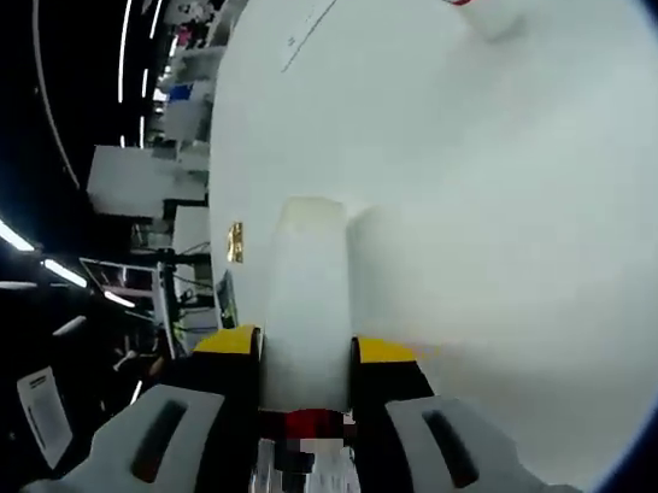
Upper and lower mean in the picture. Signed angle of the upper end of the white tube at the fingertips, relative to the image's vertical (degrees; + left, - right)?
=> -2
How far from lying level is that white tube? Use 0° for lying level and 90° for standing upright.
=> 19 degrees
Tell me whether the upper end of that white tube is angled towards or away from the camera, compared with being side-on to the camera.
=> away from the camera
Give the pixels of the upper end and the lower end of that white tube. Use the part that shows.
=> <312, 198> and <304, 412>
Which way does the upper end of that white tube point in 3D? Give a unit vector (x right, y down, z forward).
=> (-0.01, -0.83, 0.55)
